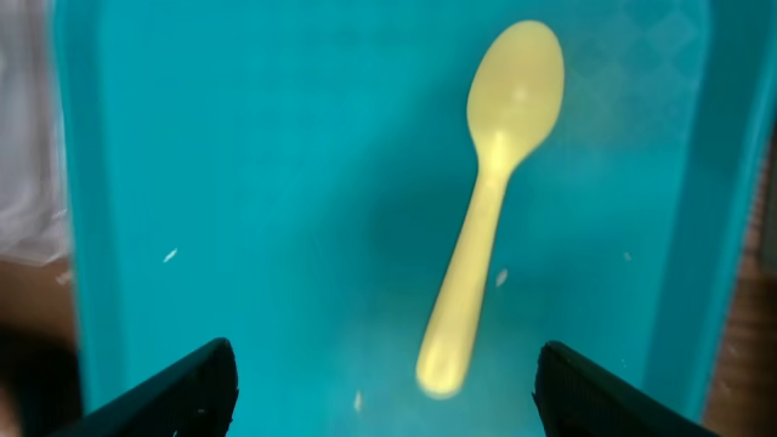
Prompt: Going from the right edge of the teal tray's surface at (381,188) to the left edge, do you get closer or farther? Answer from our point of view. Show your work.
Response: Normal (right, down, forward): x=-0.25, y=0.18, z=-0.95
Result: farther

